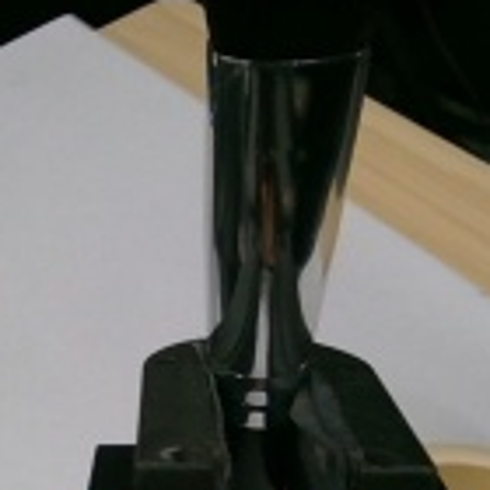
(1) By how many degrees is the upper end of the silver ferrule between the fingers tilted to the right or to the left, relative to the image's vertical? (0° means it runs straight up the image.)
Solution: 6° to the right
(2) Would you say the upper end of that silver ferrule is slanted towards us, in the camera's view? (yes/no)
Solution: Yes
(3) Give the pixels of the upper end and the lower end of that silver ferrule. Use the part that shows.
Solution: (291,44) and (251,419)
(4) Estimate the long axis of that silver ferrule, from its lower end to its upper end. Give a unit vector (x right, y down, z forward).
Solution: (0.07, -0.87, -0.49)
